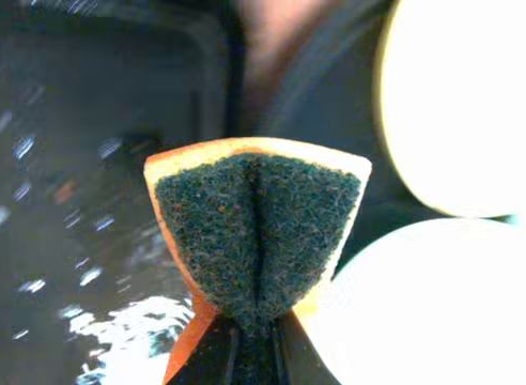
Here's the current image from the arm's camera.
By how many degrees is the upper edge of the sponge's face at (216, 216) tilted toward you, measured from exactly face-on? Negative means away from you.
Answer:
4
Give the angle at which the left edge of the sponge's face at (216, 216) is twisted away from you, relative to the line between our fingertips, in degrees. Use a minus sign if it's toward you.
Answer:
-3
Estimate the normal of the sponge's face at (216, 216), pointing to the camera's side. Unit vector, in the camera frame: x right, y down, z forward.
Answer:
[0.08, 0.01, -1.00]
